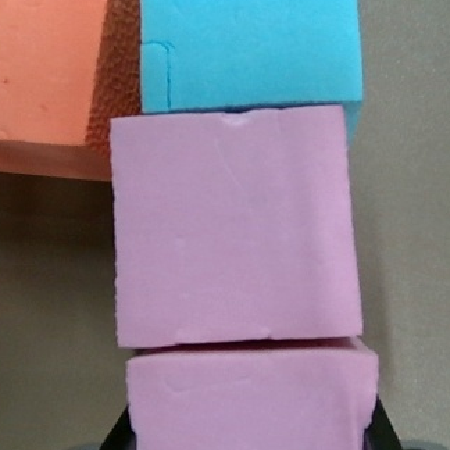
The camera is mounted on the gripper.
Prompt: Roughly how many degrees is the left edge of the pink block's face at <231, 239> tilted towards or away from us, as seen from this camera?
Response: away from us by 6 degrees

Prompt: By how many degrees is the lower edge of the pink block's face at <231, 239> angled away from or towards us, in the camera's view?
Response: towards us by 5 degrees

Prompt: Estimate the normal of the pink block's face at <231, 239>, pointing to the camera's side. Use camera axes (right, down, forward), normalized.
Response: [-0.11, -0.11, -0.99]

